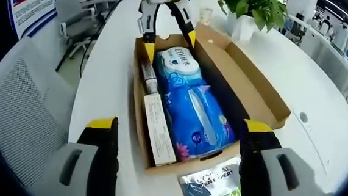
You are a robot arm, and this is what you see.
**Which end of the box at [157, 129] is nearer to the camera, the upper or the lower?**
lower

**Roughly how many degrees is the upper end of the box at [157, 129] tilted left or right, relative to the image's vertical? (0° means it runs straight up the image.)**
12° left

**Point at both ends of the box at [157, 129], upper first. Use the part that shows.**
[151, 93] and [166, 164]

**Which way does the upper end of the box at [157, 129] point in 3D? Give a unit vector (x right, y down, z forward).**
[-0.23, -0.79, 0.56]

